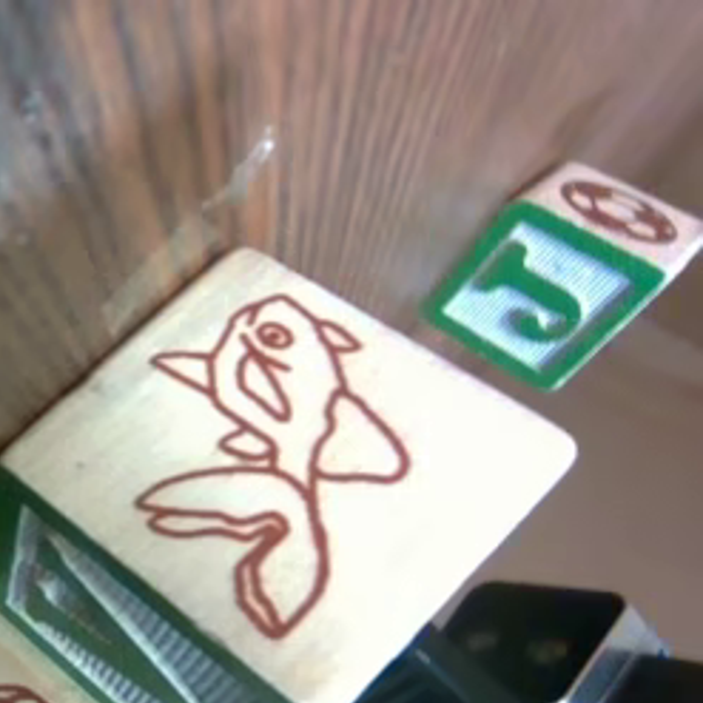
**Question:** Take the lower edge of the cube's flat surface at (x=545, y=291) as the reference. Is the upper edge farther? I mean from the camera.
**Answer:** No

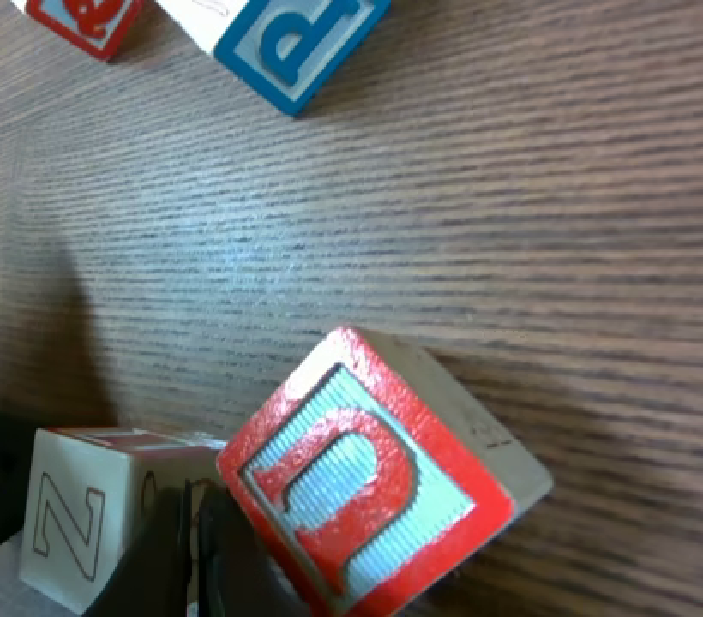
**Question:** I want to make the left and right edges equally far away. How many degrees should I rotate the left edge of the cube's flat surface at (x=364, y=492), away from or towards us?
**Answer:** Turn it 23° towards us

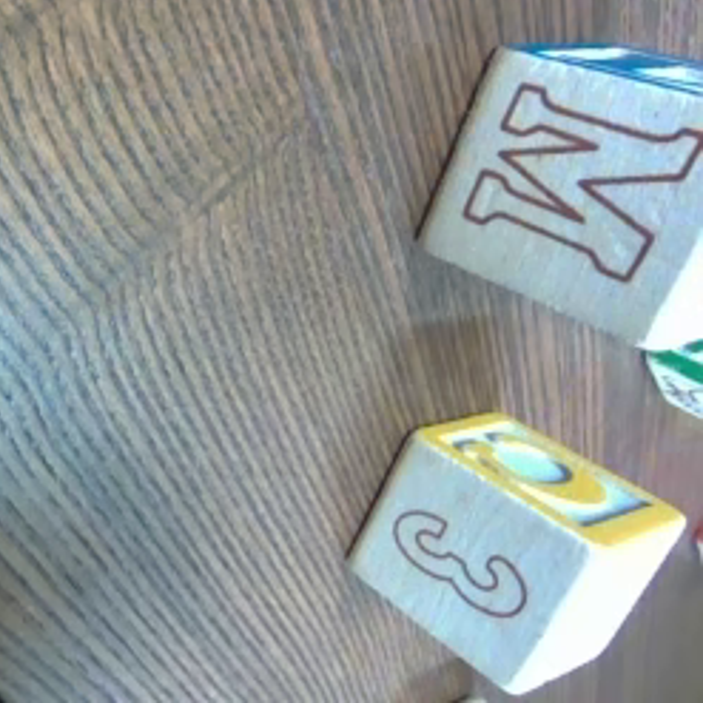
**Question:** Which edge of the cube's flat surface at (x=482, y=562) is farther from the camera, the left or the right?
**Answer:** Left

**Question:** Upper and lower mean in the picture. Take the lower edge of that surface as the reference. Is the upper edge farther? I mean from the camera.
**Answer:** No

